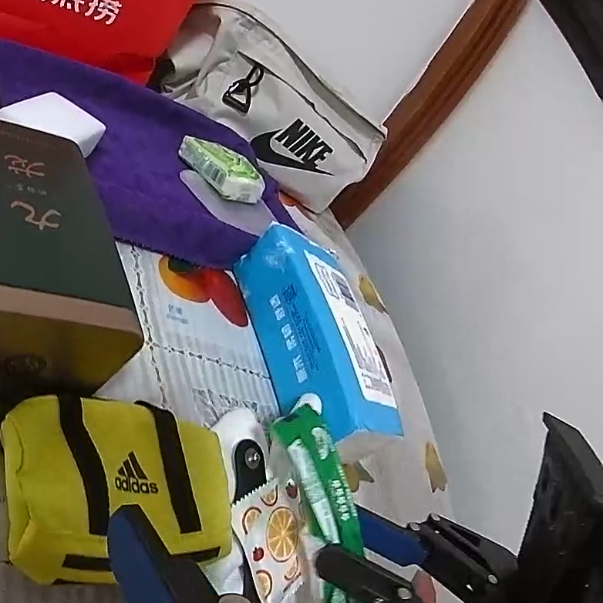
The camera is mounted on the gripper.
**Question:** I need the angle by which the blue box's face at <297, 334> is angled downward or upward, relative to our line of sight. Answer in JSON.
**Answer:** {"direction": "up", "degrees": 10}

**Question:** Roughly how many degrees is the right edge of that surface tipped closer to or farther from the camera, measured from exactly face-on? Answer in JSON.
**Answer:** {"direction": "closer", "degrees": 39}

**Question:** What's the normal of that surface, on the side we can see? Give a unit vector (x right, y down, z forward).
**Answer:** x=-0.61, y=-0.18, z=-0.77

